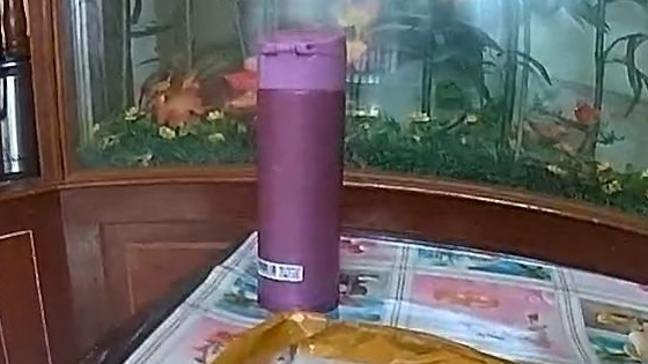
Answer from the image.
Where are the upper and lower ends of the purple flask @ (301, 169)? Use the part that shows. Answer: (305, 28) and (297, 313)
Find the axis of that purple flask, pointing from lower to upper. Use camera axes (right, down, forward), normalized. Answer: x=0.05, y=-0.99, z=-0.13
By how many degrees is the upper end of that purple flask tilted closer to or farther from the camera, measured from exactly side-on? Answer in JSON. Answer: {"direction": "closer", "degrees": 7}
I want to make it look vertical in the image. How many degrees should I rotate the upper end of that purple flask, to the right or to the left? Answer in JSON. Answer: {"turn": "left", "degrees": 2}
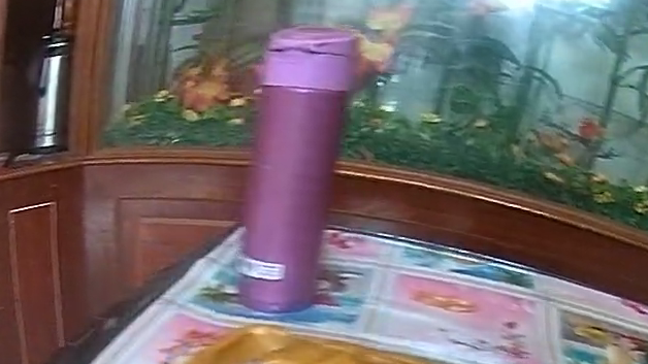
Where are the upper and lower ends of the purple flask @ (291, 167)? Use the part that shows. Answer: (317, 27) and (273, 312)
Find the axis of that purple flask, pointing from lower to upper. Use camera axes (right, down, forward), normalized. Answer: x=0.13, y=-0.98, z=-0.17
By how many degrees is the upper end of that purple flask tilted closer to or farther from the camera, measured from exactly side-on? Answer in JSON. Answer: {"direction": "closer", "degrees": 9}
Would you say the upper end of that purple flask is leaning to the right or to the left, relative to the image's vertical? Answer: Right.
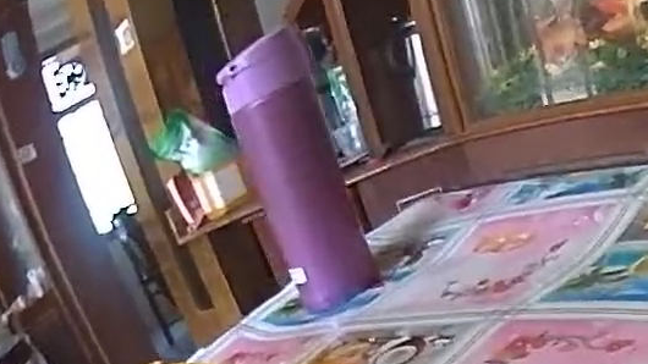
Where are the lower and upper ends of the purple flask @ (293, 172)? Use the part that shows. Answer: (347, 301) and (247, 44)
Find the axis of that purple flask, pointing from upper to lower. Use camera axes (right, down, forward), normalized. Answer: x=0.41, y=0.91, z=0.07
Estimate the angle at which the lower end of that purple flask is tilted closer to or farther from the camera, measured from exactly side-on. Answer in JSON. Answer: {"direction": "farther", "degrees": 2}
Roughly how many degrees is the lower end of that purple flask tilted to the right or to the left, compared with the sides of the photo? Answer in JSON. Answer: {"direction": "right", "degrees": 21}
